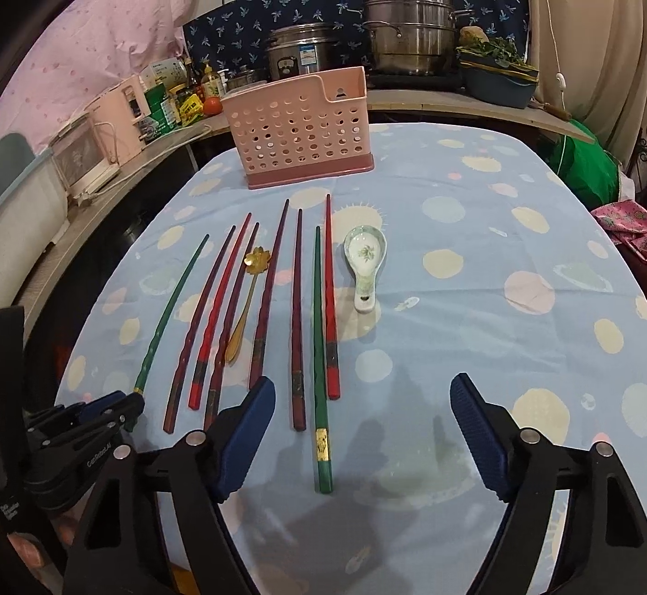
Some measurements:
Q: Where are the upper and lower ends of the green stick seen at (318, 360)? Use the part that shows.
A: (318, 226) and (326, 493)
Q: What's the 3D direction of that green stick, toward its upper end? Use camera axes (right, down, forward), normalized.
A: (-0.02, -0.76, 0.65)
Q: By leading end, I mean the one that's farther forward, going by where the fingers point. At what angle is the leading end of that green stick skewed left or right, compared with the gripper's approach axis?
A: Left by 8°.
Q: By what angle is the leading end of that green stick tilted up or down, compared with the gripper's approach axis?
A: Up by 37°.
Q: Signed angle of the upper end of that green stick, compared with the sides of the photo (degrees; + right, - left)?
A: -2
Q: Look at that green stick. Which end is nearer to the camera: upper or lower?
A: Lower.
